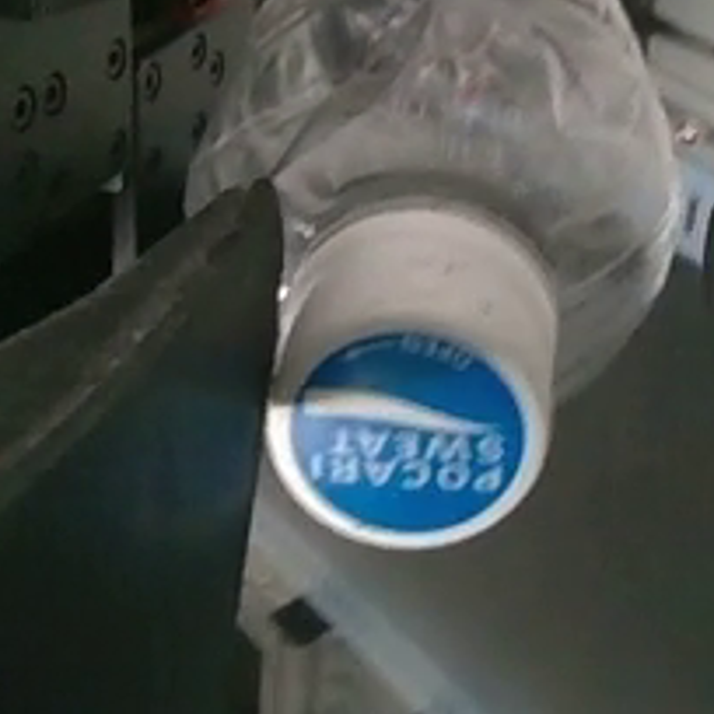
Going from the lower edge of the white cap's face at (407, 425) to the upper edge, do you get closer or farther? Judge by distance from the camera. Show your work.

Normal (right, down, forward): [-0.15, 0.46, -0.88]
Result: closer

